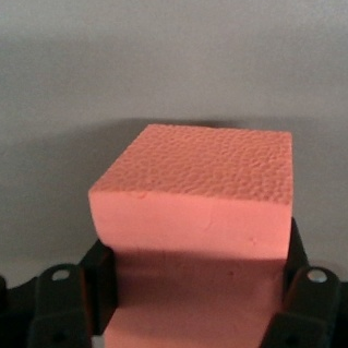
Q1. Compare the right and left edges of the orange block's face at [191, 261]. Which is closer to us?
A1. right

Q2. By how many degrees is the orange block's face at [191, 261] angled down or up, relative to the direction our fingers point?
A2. 11 degrees down

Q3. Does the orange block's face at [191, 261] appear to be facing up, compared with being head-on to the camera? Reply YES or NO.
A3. NO

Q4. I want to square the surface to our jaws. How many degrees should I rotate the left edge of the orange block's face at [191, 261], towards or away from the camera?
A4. turn it 7 degrees towards the camera

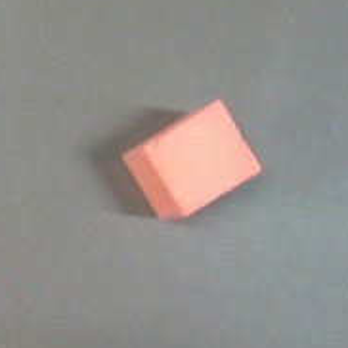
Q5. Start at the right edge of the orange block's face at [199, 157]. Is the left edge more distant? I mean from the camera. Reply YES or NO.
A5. NO

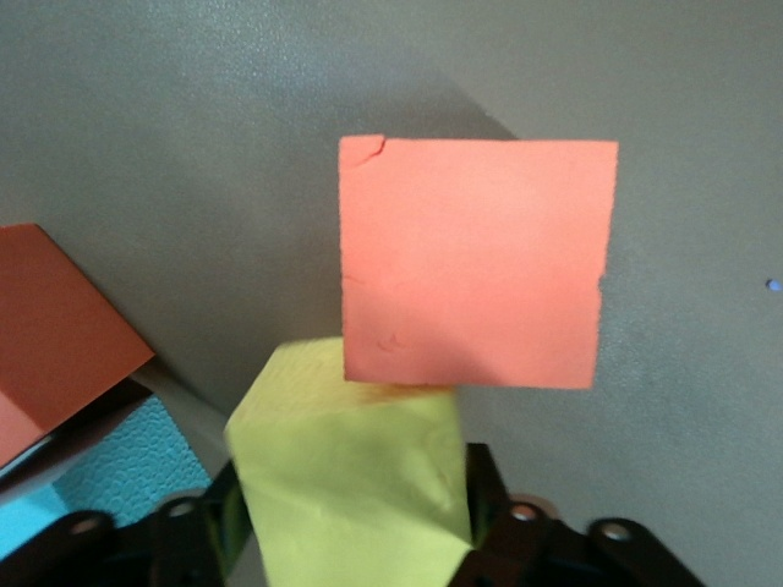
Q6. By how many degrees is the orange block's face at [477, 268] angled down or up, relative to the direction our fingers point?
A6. 9 degrees down

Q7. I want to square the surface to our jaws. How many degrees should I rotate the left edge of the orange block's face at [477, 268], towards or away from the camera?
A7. turn it 1 degree towards the camera

